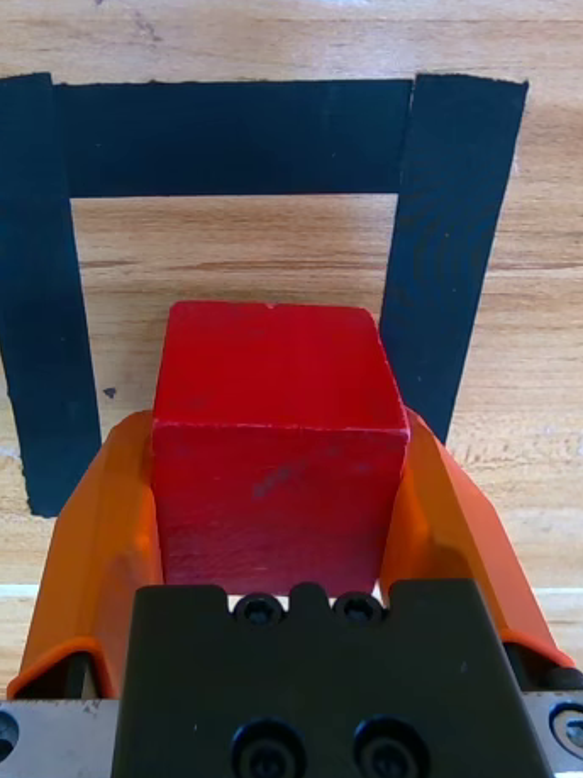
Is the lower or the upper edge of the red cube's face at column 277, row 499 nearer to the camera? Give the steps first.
Normal (right, down, forward): x=0.08, y=0.59, z=-0.80
Result: the upper edge
